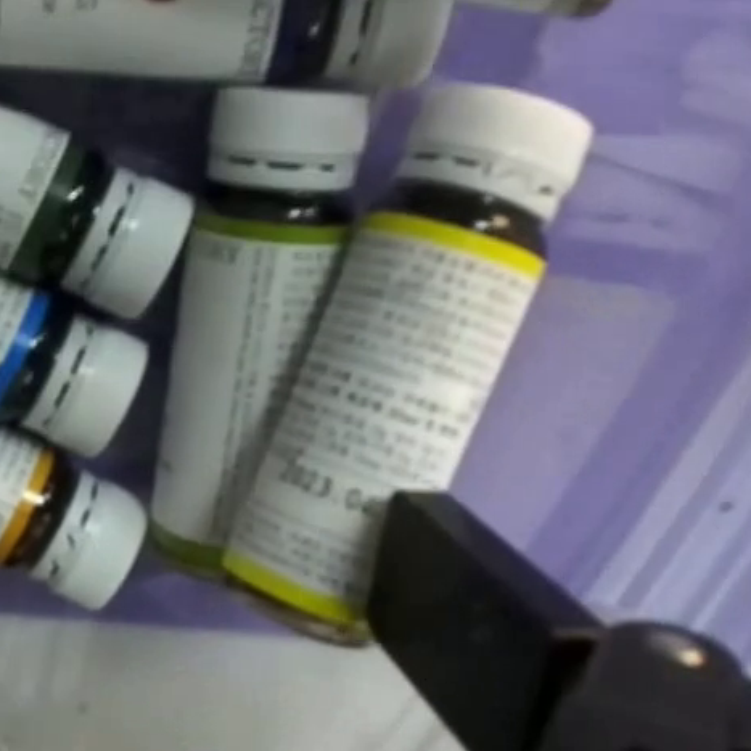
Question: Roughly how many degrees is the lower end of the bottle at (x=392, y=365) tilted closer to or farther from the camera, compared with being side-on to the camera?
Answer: 2 degrees closer.

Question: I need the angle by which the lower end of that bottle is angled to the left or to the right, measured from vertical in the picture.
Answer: 27 degrees left.

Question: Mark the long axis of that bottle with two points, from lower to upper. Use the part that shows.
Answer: (x=269, y=612) and (x=528, y=94)

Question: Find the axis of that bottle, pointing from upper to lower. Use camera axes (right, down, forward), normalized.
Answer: (-0.41, 0.91, -0.02)

